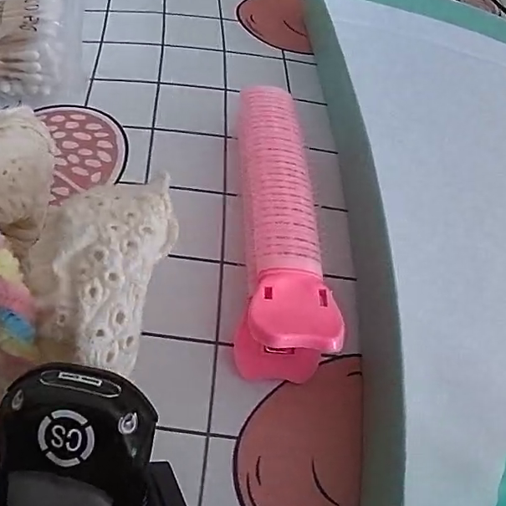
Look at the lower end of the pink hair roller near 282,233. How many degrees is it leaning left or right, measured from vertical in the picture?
6° right
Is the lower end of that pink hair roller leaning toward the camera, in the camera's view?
yes
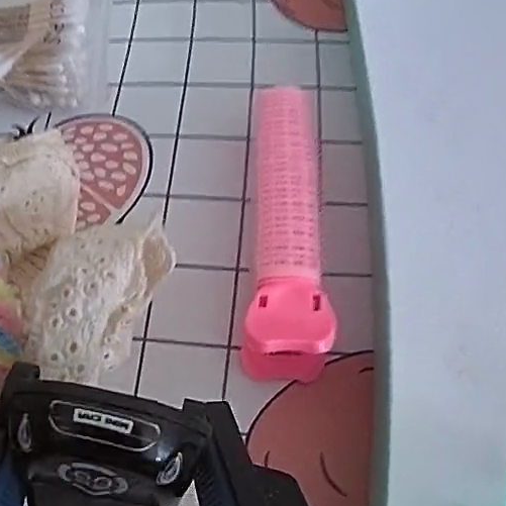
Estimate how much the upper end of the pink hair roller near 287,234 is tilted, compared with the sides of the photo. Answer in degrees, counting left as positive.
2
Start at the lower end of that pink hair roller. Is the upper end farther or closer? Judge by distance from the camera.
farther
